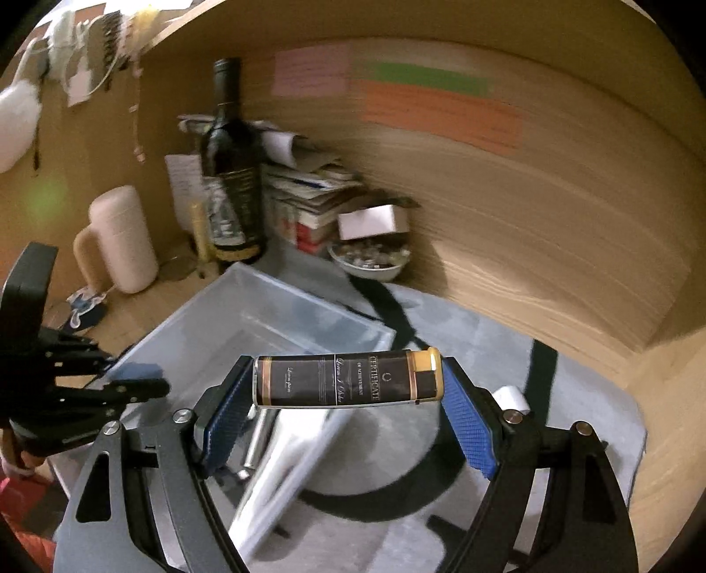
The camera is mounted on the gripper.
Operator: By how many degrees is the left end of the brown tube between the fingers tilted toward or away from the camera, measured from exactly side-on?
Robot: Toward the camera by 2 degrees.
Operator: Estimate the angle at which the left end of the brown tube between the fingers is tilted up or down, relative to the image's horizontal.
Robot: Down by 2 degrees.
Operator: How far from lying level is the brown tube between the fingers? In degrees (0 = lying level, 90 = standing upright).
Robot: 4 degrees.
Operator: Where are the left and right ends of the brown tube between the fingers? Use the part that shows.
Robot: 253,381 and 442,374
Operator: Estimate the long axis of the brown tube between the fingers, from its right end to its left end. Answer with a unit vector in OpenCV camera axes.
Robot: [-1.00, 0.03, -0.05]
